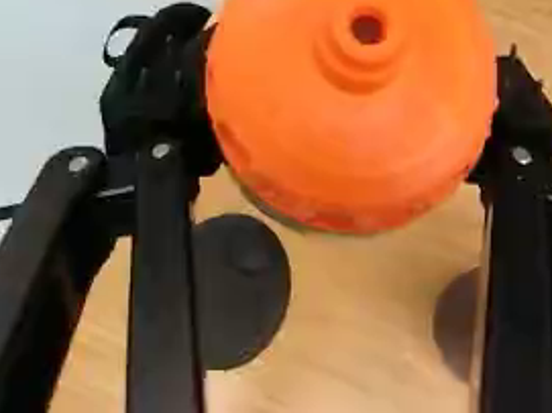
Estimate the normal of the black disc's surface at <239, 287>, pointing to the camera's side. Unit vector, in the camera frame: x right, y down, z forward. [0.00, -0.14, -0.99]
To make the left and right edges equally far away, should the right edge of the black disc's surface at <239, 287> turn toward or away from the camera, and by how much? Turn it away from the camera by 3°
